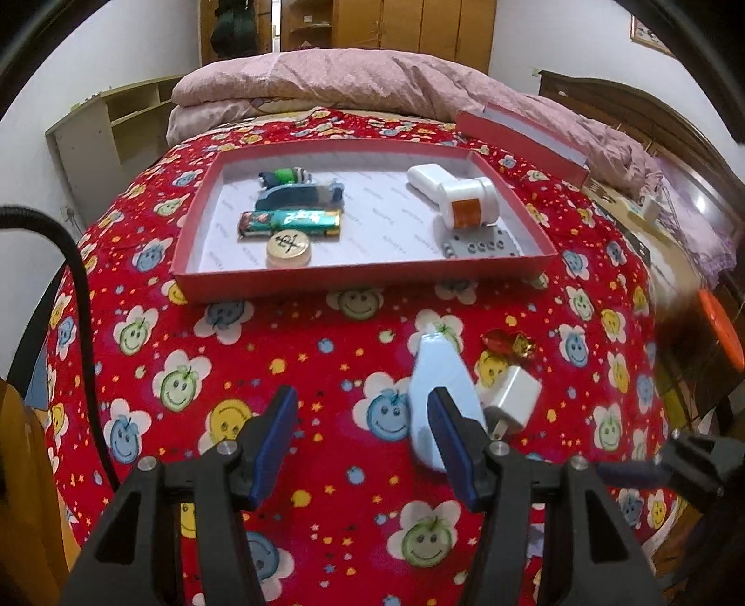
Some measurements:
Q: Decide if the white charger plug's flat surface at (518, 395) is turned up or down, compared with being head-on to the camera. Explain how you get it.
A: Normal (right, down, forward): (0.17, -0.53, -0.83)
Result: up
